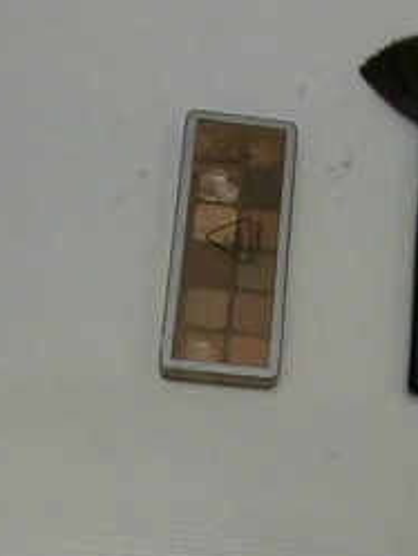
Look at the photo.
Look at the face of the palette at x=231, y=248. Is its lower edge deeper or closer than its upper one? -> Closer
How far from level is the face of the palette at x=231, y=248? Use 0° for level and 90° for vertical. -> 0°
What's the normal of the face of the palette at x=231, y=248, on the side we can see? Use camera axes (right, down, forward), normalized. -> (-0.01, -0.50, -0.87)
